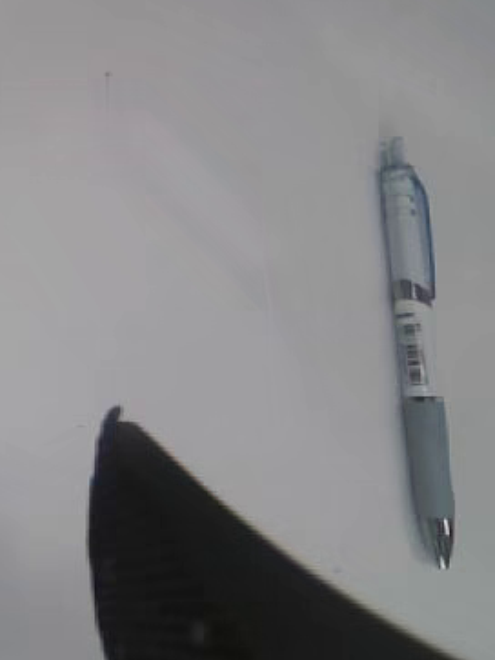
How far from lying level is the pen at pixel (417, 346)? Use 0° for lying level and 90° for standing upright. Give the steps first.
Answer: Ends: upper (396, 137); lower (439, 568)
Axis, lower to upper (right, down, forward): (-0.04, -0.99, 0.15)
Up: (0.37, -0.15, -0.92)
Result: 0°.
